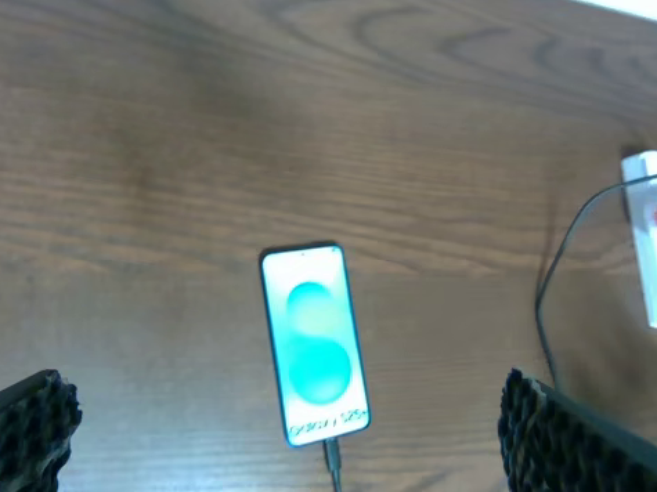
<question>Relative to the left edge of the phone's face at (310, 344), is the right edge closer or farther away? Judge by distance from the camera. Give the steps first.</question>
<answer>Normal (right, down, forward): [0.36, -0.15, -0.92]
Result: Farther away</answer>
